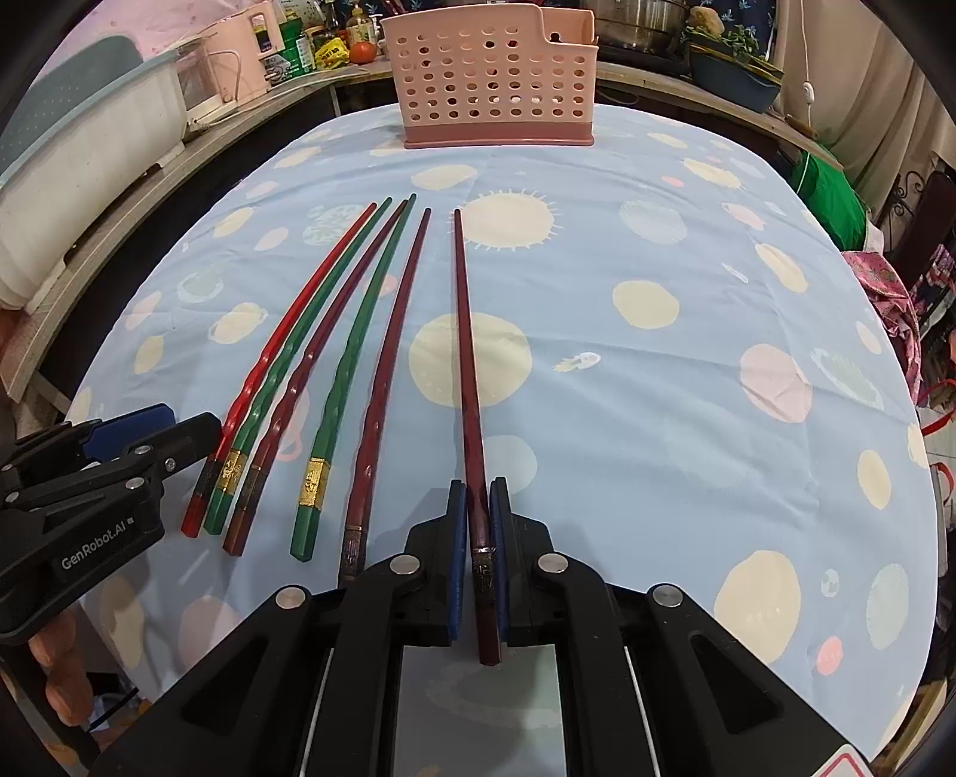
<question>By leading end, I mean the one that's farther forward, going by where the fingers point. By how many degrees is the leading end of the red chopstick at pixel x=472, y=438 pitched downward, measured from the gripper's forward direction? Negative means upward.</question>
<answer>-44</answer>
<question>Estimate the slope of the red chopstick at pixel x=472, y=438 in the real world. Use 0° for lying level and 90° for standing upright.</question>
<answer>1°.</answer>
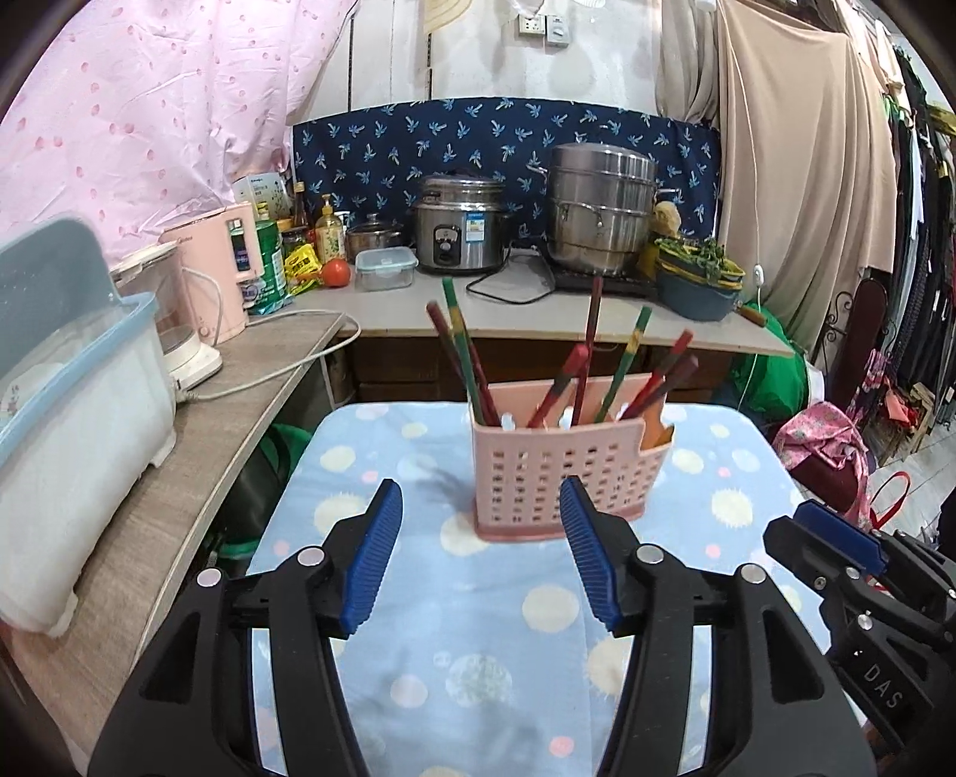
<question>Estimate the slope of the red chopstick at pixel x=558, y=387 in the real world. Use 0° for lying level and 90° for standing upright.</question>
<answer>67°.</answer>
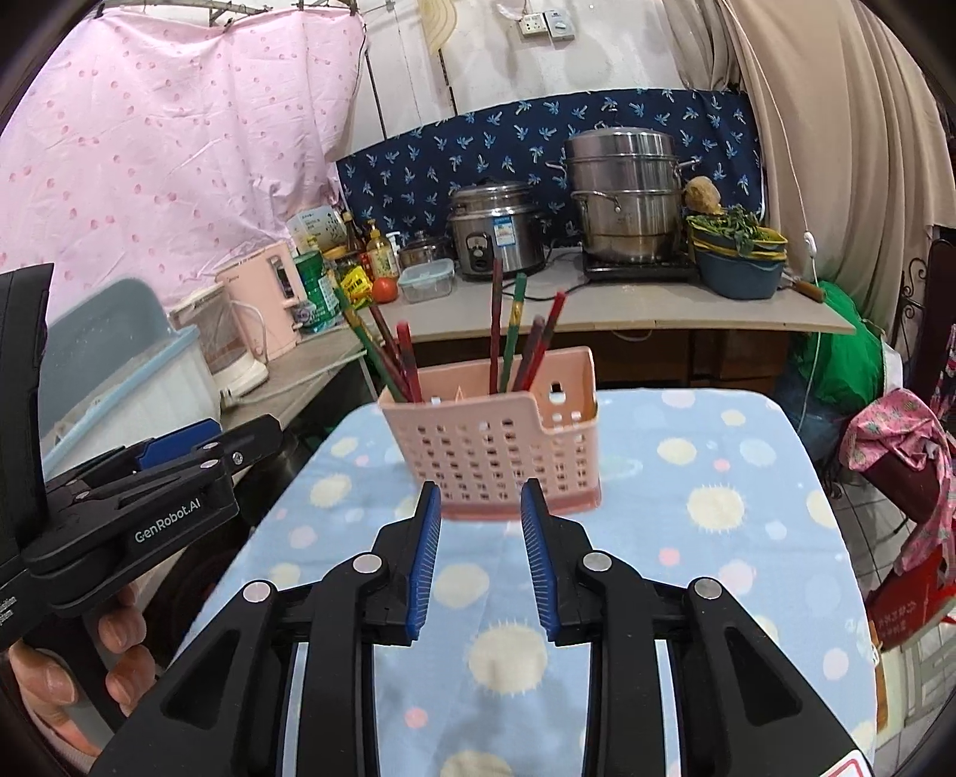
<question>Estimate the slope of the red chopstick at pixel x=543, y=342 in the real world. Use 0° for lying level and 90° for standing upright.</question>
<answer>62°.</answer>
